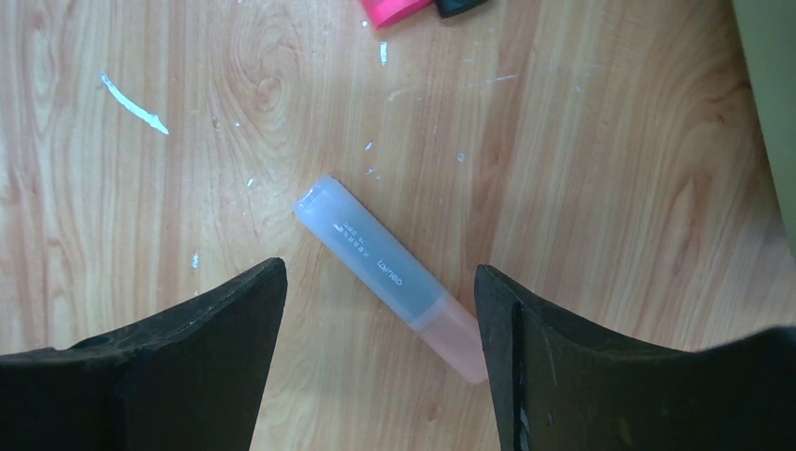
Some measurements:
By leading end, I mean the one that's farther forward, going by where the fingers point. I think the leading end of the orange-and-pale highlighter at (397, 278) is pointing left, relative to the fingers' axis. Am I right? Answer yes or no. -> yes
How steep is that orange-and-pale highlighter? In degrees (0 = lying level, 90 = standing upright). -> 3°
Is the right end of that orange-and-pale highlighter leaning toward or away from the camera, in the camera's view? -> away
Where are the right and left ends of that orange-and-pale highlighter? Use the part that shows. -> (492, 372) and (308, 190)
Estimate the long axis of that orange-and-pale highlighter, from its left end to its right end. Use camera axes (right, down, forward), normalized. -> [0.69, 0.70, 0.16]
